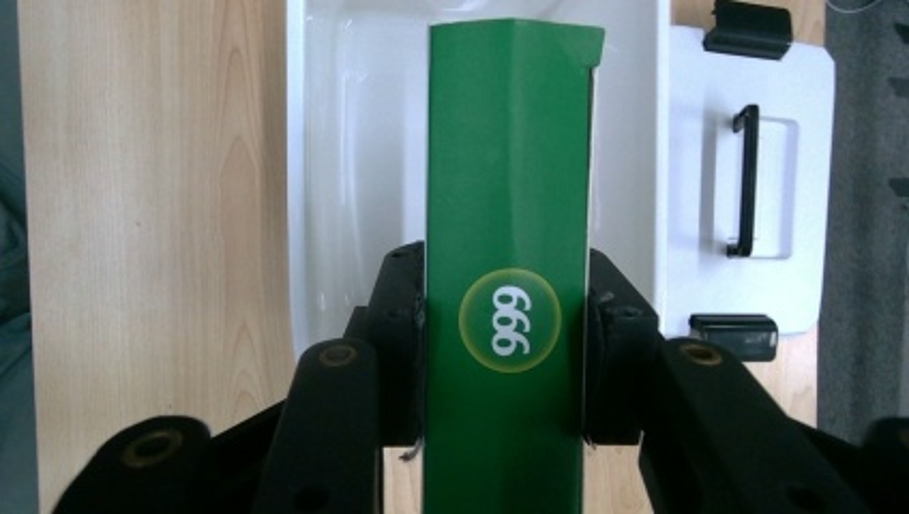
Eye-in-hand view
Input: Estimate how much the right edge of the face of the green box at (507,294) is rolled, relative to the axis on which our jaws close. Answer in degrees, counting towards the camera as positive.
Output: 2
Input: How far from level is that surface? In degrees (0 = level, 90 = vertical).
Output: 11 deg
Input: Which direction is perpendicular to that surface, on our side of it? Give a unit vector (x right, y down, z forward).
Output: x=-0.03, y=0.04, z=-1.00
